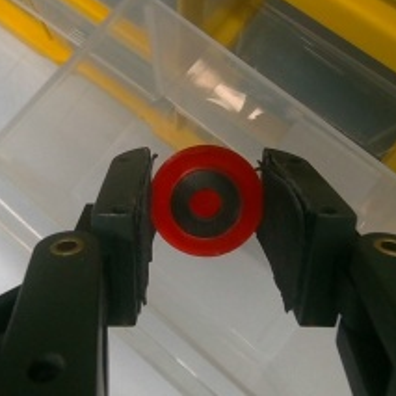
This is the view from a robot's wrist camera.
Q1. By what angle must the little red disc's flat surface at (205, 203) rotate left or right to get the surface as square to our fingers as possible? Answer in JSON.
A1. {"turn": "right", "degrees": 2}

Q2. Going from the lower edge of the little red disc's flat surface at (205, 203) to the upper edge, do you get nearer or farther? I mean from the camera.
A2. Nearer

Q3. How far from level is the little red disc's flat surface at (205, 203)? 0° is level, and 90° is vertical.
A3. 17°

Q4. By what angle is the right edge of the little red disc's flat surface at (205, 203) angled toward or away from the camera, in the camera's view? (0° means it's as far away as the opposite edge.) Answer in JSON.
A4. {"direction": "away", "degrees": 3}

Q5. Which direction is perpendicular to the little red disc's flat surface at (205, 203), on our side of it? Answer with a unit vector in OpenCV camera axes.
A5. x=0.04, y=0.13, z=-0.99

